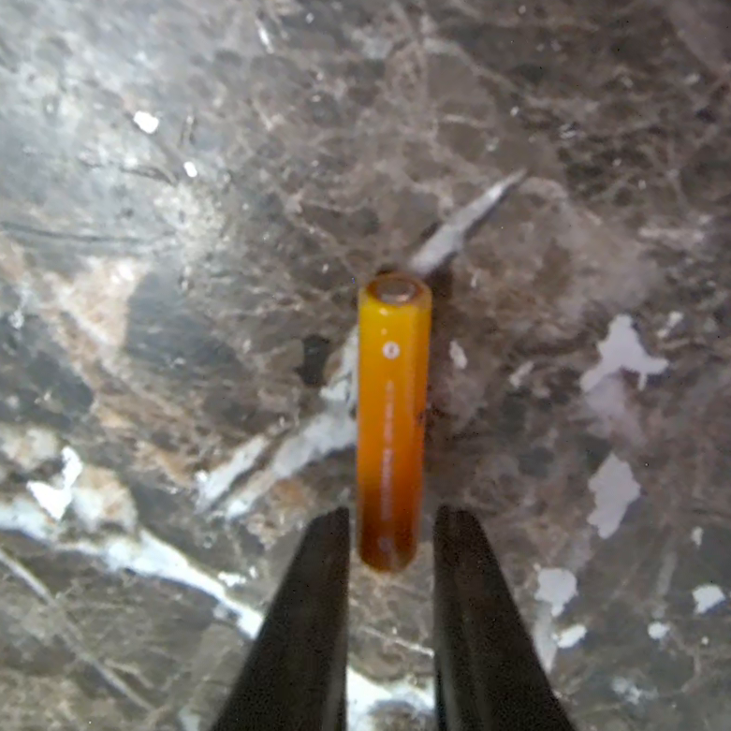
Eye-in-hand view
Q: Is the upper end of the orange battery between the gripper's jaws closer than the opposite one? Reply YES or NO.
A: YES
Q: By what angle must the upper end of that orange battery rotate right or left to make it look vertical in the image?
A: Turn it 3 degrees left
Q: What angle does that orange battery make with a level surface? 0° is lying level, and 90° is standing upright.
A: 2 degrees
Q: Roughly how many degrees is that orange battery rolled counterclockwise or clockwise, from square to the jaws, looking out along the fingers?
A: 2 degrees clockwise
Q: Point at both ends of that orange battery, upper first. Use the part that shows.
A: [397, 273] and [383, 571]
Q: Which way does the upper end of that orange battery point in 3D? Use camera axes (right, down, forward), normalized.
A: (0.03, -0.86, -0.51)
